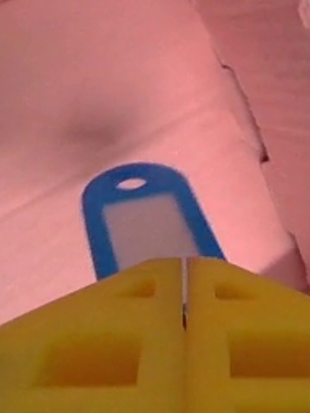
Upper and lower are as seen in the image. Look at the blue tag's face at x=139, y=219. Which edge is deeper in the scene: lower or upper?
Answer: Upper.
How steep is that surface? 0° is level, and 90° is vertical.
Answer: 75 deg.
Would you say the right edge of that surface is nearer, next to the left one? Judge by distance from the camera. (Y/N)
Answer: Y
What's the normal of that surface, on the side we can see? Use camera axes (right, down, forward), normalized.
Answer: [-0.14, -0.81, -0.57]
